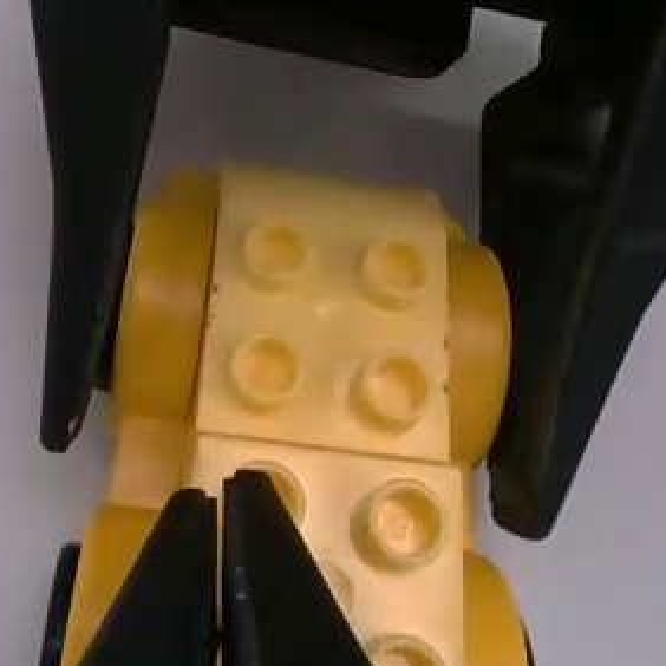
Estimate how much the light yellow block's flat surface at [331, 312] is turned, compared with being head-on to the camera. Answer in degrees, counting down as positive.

-19

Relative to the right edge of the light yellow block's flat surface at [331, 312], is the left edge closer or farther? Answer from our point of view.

Closer

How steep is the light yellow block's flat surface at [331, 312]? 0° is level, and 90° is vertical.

3 degrees

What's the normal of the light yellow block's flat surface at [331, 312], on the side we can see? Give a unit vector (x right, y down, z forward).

(0.22, -0.30, -0.93)

